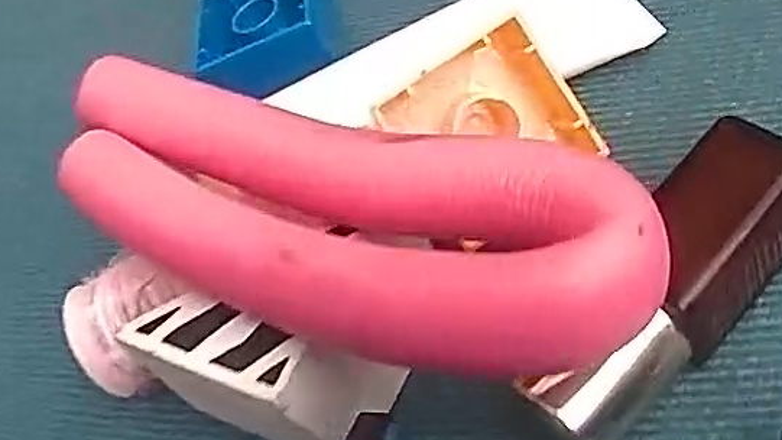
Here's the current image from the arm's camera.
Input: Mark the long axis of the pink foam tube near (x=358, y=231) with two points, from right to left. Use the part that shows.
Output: (x=659, y=314) and (x=63, y=142)
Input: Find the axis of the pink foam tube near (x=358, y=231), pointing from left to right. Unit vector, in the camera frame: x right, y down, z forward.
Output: x=0.79, y=0.21, z=-0.58
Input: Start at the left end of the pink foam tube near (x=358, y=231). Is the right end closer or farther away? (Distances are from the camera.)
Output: Closer.
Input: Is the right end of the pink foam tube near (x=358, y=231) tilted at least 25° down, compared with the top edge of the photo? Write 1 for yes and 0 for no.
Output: 0
